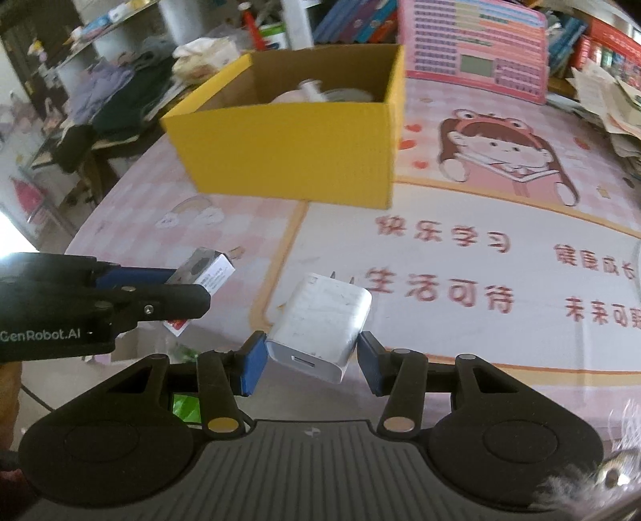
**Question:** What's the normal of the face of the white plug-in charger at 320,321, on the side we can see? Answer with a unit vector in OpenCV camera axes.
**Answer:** (-0.03, -0.64, -0.77)

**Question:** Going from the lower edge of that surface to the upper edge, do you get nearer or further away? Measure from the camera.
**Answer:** Further away

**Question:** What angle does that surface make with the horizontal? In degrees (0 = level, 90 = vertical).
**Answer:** 7°

